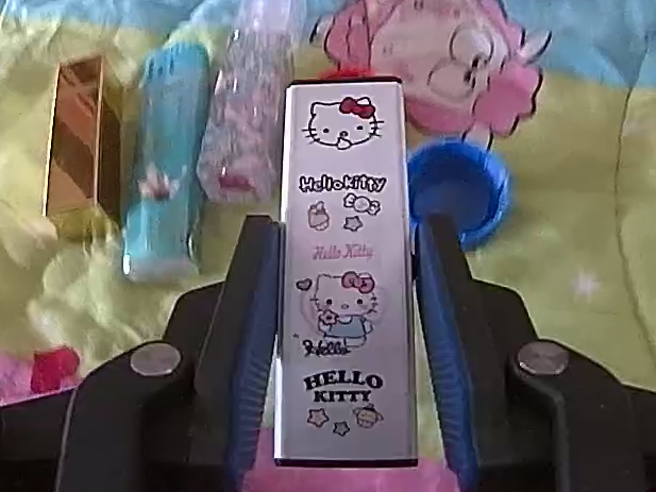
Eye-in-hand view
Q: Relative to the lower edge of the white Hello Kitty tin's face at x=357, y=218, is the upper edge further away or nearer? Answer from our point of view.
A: further away
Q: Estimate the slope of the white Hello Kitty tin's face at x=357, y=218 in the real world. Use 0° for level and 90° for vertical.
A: 4°
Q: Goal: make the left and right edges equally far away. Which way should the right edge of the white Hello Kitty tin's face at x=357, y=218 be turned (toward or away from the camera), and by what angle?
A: turn it 3° away from the camera
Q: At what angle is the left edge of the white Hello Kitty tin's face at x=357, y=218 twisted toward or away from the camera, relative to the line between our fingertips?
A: 4° away
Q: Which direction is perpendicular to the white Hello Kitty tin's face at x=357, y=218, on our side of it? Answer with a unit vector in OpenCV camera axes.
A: [-0.09, -0.35, -0.93]
